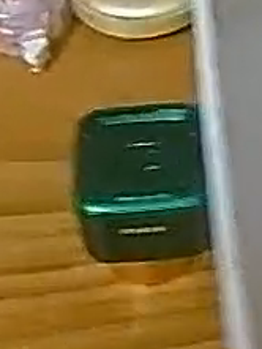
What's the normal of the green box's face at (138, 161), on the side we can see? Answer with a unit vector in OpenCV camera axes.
x=-0.09, y=-0.60, z=-0.80
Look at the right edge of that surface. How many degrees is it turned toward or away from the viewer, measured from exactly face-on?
Toward by 6°
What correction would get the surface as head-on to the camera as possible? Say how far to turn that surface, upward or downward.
Turn it down by 38°
